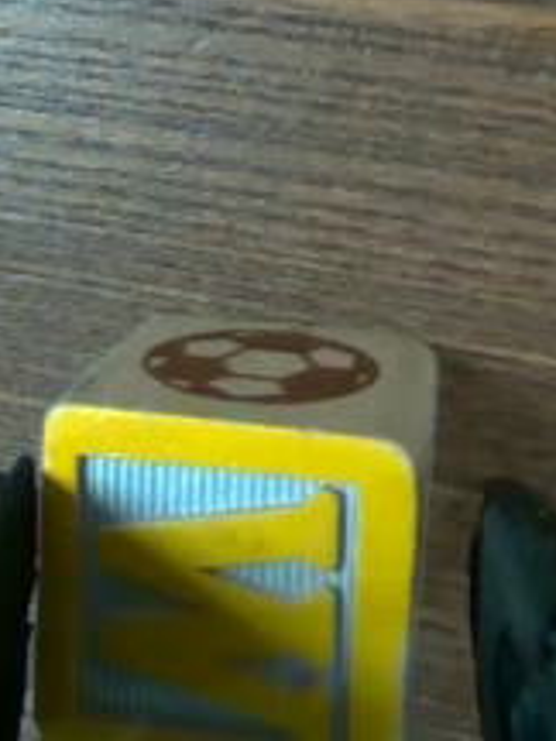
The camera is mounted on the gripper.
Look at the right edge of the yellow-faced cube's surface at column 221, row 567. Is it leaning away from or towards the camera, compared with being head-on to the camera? Towards.
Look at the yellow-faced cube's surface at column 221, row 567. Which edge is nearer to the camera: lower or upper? Upper.
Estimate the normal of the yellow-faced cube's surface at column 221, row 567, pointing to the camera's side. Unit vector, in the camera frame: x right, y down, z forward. x=-0.11, y=0.25, z=-0.96
